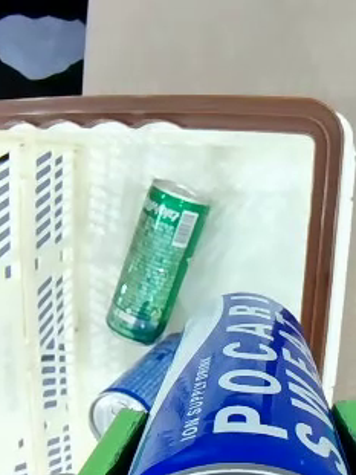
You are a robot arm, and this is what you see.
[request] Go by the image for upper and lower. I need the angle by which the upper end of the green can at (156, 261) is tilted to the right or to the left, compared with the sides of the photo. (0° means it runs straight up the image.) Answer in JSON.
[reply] {"direction": "right", "degrees": 18}
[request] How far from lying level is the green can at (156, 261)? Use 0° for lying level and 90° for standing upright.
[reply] 1°
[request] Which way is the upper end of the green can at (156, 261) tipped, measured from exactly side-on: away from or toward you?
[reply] Toward
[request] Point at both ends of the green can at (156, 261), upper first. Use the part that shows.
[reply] (181, 185) and (132, 339)
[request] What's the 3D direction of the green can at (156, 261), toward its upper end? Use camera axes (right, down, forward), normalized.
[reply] [0.30, -0.92, -0.26]
